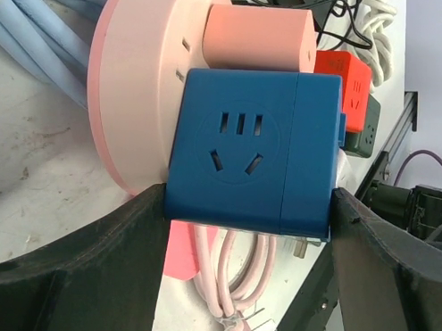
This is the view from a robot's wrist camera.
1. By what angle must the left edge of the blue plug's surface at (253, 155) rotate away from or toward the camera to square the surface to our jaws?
Turn it 7 degrees toward the camera.
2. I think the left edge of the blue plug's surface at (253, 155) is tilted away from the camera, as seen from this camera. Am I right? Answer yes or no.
Yes.
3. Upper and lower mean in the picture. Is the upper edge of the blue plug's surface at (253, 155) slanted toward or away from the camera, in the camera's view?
Away.
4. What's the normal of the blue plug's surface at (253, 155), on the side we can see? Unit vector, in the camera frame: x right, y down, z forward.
x=-0.23, y=-0.13, z=-0.97
